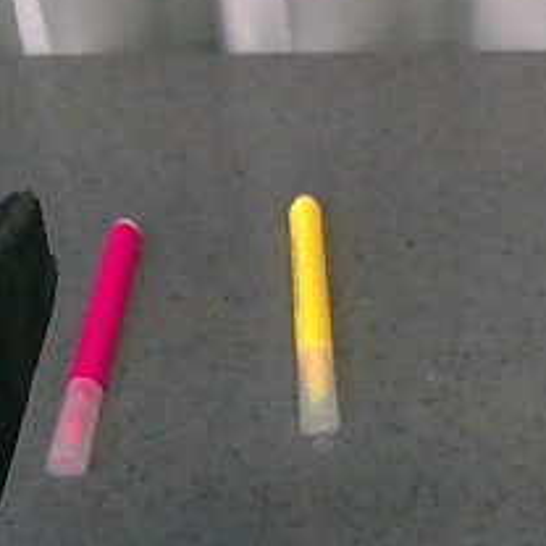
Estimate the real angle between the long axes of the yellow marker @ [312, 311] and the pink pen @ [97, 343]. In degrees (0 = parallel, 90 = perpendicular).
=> 6°
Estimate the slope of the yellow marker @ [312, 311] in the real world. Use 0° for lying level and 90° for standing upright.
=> 4°
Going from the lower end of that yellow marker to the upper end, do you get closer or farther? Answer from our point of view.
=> farther
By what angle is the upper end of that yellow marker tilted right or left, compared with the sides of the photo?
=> left by 4°
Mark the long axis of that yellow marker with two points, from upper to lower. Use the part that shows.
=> [303, 195] and [320, 434]
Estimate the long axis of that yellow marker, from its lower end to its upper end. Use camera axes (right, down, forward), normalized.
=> x=-0.03, y=-0.73, z=0.68
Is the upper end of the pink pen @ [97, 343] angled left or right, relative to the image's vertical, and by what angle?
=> right by 15°
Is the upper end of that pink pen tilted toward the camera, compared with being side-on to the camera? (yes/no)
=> no
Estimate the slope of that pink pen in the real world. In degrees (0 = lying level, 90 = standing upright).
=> 4°
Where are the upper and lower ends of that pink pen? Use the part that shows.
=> [130, 219] and [62, 477]
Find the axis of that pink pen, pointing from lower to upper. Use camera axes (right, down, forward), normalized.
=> x=0.07, y=-0.73, z=0.68
